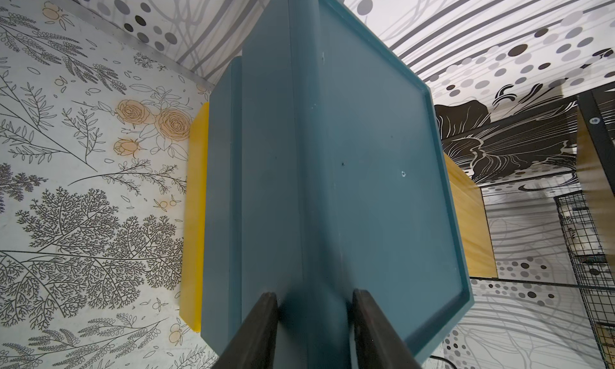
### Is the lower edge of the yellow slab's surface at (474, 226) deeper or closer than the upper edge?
Closer

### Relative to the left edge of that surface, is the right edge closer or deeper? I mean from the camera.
Deeper

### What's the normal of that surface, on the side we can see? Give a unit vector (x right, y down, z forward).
x=0.65, y=-0.21, z=-0.73

